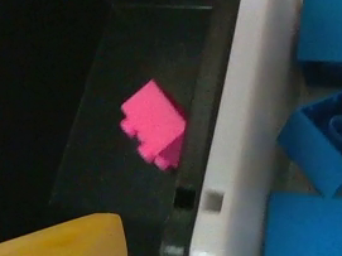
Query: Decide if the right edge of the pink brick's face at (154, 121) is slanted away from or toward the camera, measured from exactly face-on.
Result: Toward
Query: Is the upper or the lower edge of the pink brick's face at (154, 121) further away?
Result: Upper
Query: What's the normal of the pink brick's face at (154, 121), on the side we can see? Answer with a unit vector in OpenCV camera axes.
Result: (-0.36, -0.28, -0.89)
